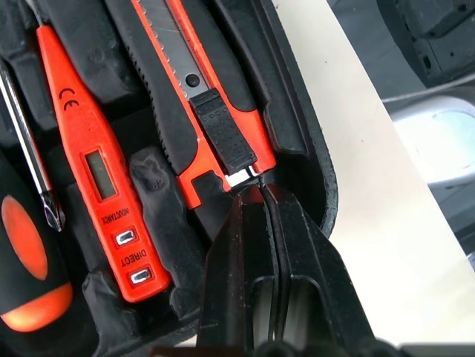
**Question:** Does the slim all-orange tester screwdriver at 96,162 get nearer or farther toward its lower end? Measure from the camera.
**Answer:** Nearer

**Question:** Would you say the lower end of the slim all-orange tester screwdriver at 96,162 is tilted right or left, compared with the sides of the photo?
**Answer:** Right

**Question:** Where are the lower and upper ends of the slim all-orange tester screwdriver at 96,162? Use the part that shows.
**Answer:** 150,296 and 32,0

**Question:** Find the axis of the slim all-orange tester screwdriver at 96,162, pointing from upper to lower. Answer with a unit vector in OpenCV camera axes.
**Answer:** x=0.40, y=0.91, z=-0.09

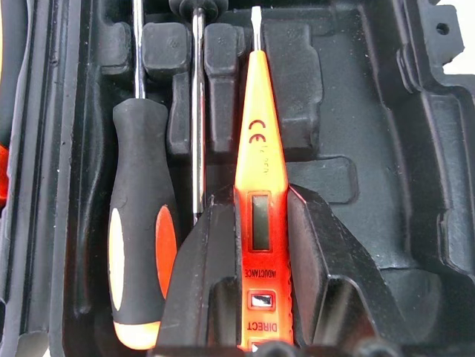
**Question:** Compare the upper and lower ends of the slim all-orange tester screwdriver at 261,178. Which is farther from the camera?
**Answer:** Upper

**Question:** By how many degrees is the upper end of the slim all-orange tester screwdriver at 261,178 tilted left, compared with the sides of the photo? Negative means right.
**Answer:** 2

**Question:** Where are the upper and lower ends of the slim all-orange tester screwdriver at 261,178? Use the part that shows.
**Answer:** 255,7 and 267,350

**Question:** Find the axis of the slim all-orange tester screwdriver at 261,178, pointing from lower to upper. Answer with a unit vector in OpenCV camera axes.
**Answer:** x=-0.01, y=-0.97, z=0.25

